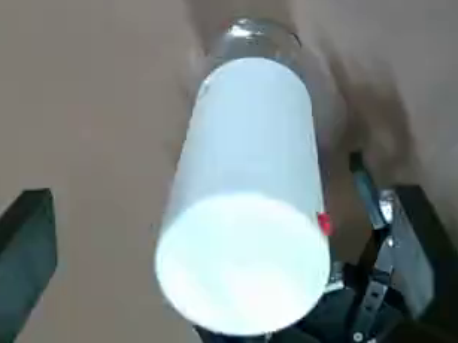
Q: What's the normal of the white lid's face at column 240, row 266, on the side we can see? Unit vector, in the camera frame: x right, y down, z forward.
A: [-0.06, 0.51, -0.86]
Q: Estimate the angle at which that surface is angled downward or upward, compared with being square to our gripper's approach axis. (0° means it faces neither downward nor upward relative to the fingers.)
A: down by 7 degrees
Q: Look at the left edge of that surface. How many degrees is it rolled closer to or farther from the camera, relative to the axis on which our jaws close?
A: farther by 1 degree
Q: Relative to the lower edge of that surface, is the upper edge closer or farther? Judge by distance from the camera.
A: closer
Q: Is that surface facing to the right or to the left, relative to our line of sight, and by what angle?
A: left by 3 degrees
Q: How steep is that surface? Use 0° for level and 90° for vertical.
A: 2 degrees
